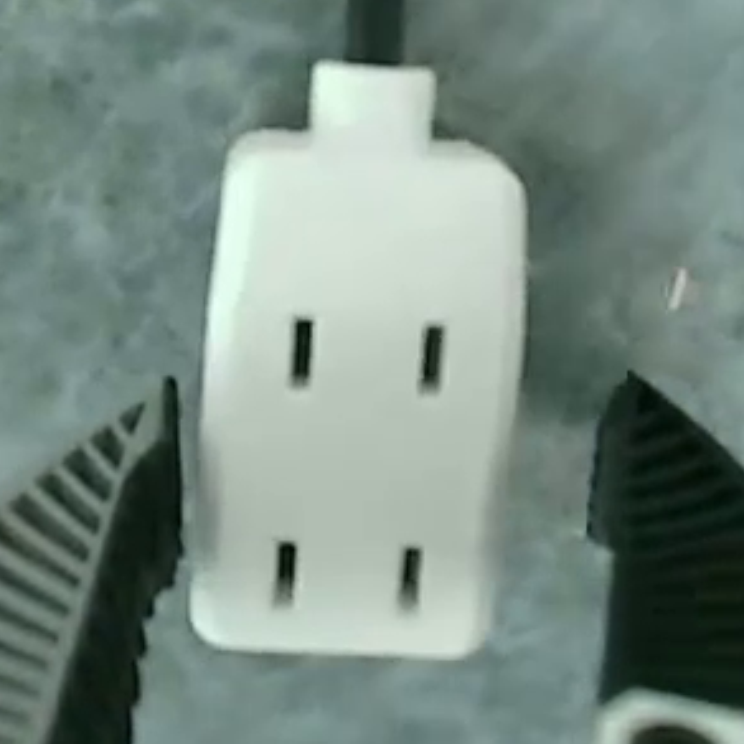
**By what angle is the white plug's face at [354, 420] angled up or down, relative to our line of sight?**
18 degrees down

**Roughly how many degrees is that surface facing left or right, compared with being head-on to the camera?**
2 degrees right

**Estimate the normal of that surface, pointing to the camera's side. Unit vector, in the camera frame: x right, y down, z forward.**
(0.05, 0.26, -0.96)

